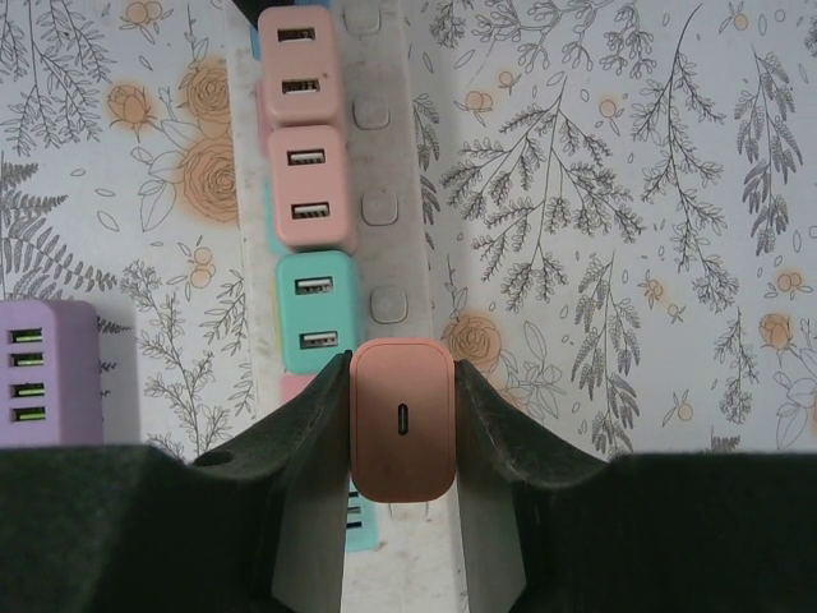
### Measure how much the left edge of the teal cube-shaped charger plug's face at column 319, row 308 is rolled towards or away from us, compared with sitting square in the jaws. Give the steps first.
Normal (right, down, forward): x=0.08, y=-0.01, z=-1.00
Line between the fingertips: x=1.00, y=0.00, z=-0.01
Result: Towards us by 5 degrees

